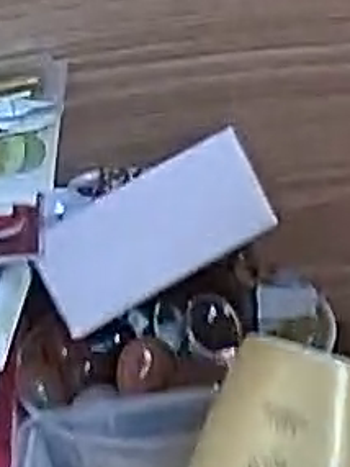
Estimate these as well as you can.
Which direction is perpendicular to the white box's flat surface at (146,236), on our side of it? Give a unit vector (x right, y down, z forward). (-0.04, 0.16, -0.99)
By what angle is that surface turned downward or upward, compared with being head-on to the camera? Down by 9°.
